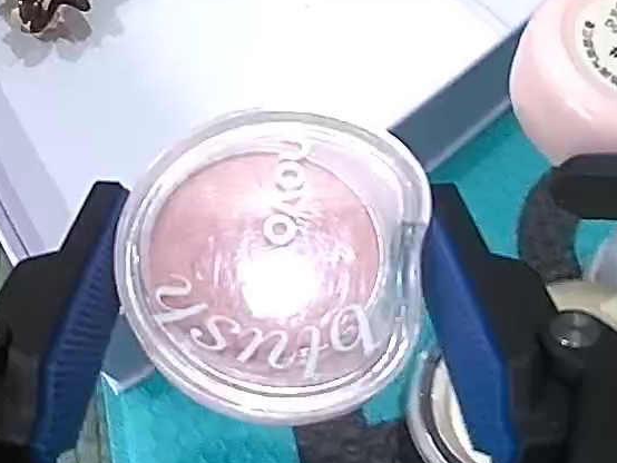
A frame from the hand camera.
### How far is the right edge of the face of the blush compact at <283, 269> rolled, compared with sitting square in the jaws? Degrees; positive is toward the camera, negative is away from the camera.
-3

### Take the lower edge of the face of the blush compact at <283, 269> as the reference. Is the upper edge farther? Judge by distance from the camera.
Yes

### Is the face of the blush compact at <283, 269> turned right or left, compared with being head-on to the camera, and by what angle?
Right by 5 degrees

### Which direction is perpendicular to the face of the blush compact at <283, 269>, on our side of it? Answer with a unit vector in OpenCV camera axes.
x=0.11, y=-0.39, z=-0.91

